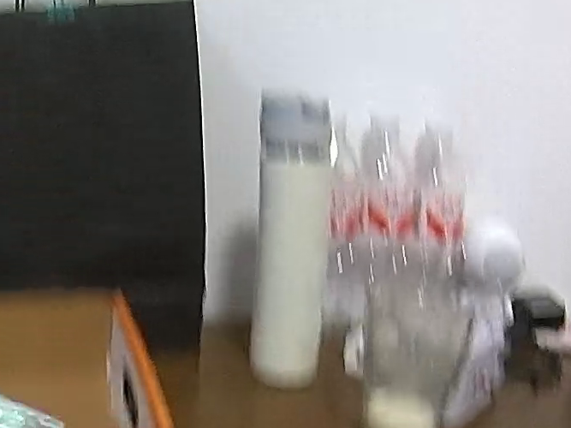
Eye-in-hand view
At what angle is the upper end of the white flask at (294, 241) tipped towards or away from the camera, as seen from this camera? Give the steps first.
Ends: upper (297, 94); lower (280, 388)
Axis, lower to upper (right, down, forward): [0.06, -0.98, -0.16]
Result: Towards by 12 degrees.
